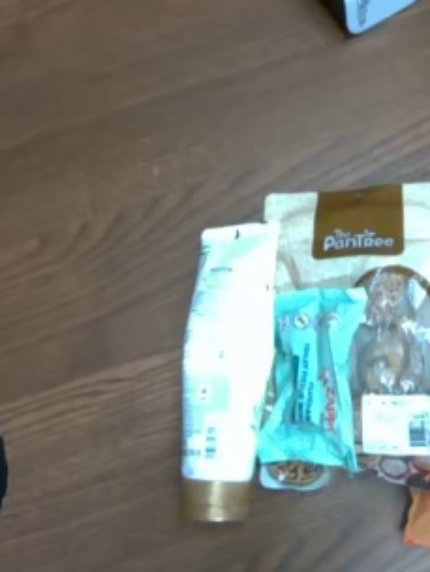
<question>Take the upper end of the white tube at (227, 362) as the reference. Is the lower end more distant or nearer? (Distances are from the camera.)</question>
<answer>nearer</answer>
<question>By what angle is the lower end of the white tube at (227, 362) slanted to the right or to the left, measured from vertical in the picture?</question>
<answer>left by 7 degrees</answer>
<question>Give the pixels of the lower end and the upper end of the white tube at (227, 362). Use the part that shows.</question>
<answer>(208, 519) and (244, 220)</answer>
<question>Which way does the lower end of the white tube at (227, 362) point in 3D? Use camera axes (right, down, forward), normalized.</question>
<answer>(-0.12, 0.96, -0.27)</answer>
